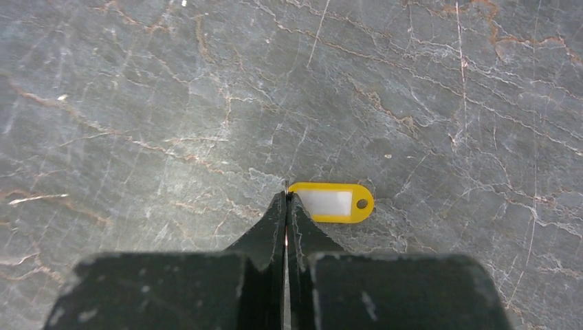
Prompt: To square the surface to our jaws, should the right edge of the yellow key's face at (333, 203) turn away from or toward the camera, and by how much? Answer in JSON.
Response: {"turn": "away", "degrees": 2}

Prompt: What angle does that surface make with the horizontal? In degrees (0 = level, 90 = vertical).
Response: 4 deg

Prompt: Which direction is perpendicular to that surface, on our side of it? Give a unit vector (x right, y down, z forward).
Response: [-0.04, 0.01, -1.00]

